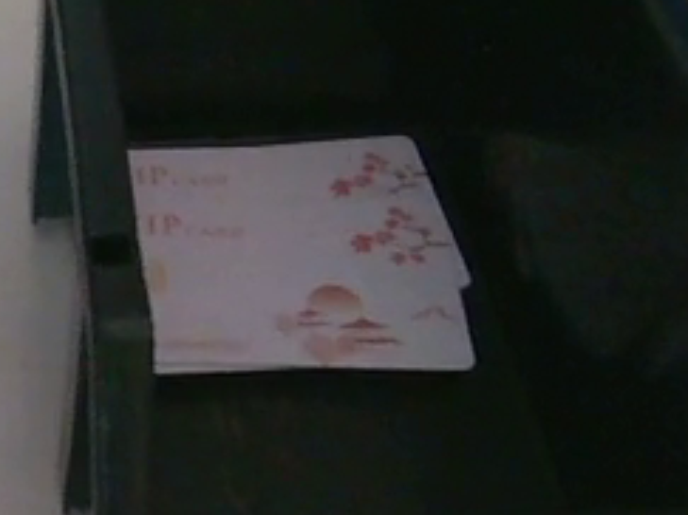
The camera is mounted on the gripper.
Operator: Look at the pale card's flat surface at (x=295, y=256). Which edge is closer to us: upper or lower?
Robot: lower
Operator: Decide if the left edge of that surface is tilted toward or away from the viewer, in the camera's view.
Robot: toward
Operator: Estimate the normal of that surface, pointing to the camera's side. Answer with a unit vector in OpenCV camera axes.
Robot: [0.23, -0.69, -0.69]
